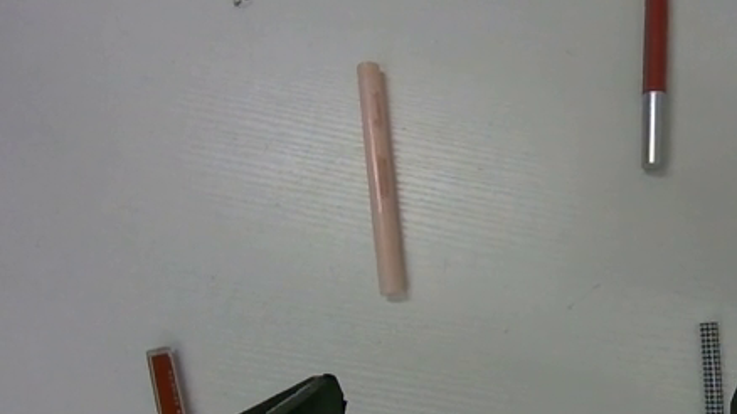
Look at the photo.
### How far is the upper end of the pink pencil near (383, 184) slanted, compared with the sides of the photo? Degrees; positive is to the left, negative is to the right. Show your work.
Ends: upper (371, 61); lower (394, 301)
Result: 5

